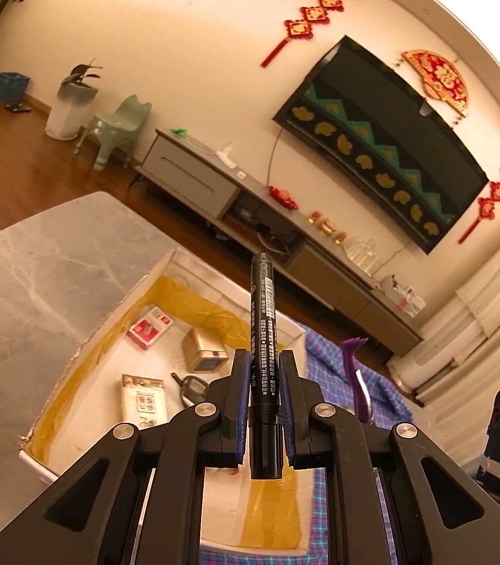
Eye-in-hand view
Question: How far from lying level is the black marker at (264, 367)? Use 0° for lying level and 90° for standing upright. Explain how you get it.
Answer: Ends: lower (267, 479); upper (262, 253)
Axis, upper to lower (right, down, forward): [-0.02, 0.71, -0.70]
Up: [0.56, -0.69, -0.46]
Result: 10 degrees.

